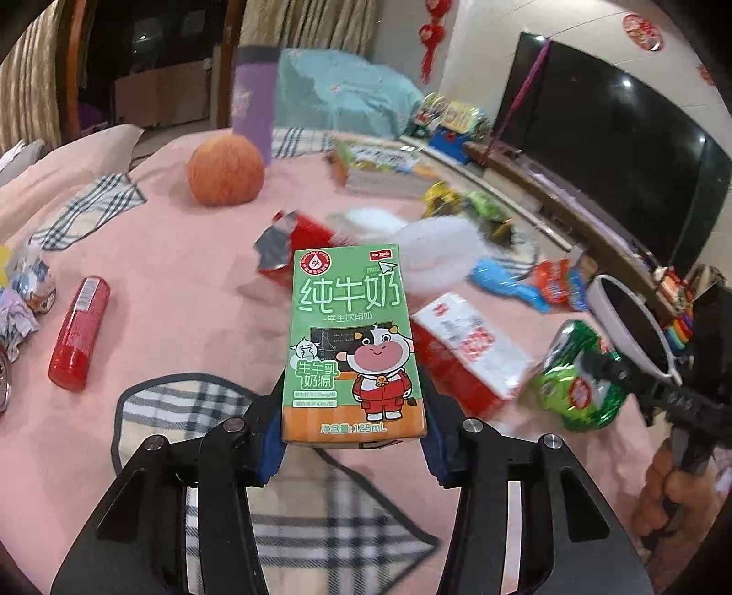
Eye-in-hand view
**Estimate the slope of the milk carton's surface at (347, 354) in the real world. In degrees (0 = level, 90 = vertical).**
16°

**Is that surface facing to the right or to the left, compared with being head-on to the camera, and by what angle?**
To the left by 5°

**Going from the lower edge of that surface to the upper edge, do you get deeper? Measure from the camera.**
Yes

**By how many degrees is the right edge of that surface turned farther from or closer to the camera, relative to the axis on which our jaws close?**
Closer to the camera by 5°

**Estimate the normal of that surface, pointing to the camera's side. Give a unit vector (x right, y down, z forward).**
[-0.03, -0.59, -0.81]

